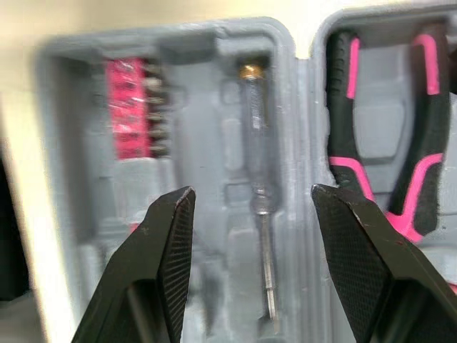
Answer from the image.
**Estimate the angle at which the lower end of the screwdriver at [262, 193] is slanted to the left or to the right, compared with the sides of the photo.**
4 degrees to the right.

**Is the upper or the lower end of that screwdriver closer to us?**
The upper end.

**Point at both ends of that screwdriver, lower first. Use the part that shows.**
[272, 332] and [252, 63]

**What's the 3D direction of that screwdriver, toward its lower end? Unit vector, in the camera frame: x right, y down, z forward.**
x=0.08, y=0.99, z=0.07

